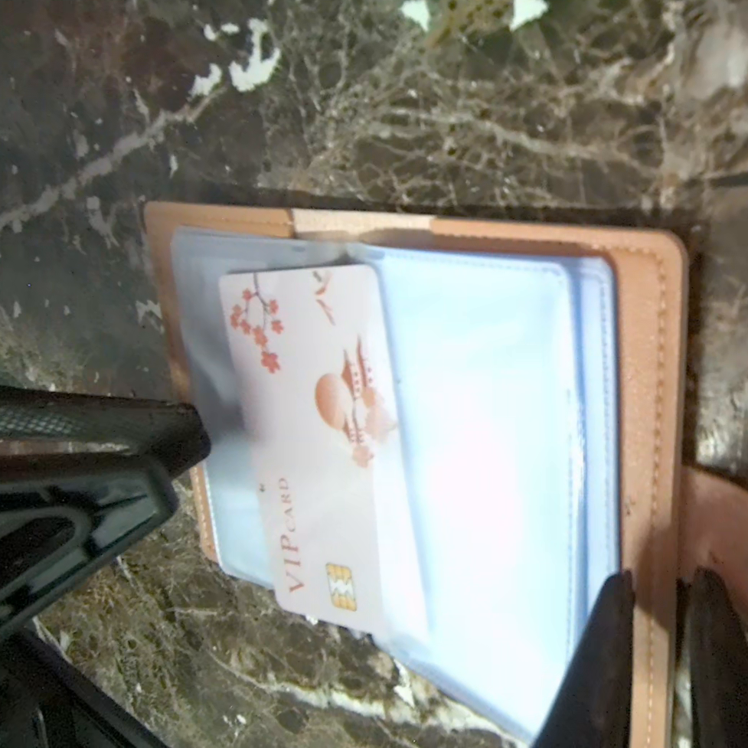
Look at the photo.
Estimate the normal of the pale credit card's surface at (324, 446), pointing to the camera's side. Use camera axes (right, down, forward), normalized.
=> [-0.76, 0.24, -0.60]
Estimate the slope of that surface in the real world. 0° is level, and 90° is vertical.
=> 2 degrees
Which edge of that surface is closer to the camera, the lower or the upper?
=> upper
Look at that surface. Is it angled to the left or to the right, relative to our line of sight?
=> left
